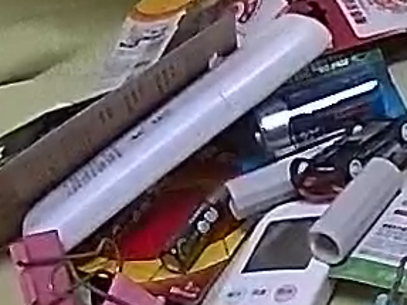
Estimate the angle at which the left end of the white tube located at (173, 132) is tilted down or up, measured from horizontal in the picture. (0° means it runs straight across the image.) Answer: Down by 38°
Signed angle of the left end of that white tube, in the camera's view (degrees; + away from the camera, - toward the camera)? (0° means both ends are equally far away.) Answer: -6
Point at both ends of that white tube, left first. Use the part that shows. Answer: (31, 247) and (320, 20)
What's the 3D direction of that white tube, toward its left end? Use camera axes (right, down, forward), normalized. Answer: x=-0.78, y=0.61, z=-0.12
